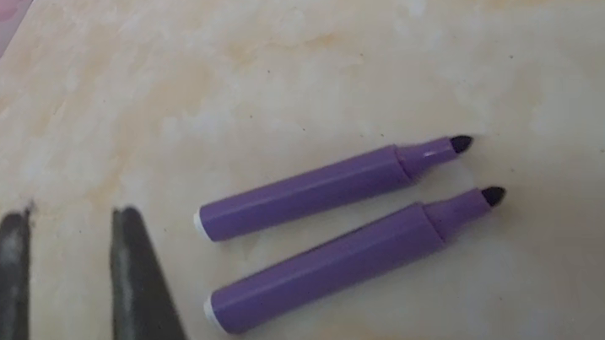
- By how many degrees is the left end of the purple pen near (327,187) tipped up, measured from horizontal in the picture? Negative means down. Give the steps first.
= Ends: left (197,228); right (473,140)
Result: -18
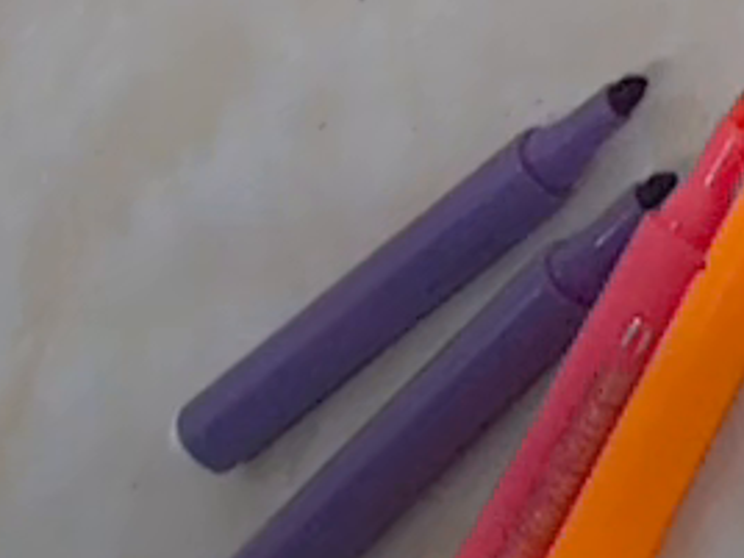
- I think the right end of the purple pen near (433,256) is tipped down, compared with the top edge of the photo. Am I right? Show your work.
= Ends: right (648,81); left (188,456)
Result: no
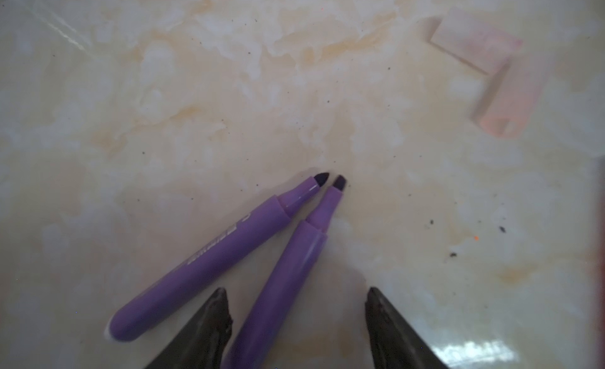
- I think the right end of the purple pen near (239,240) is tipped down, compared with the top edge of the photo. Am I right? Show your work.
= Ends: right (328,173); left (107,340)
Result: no
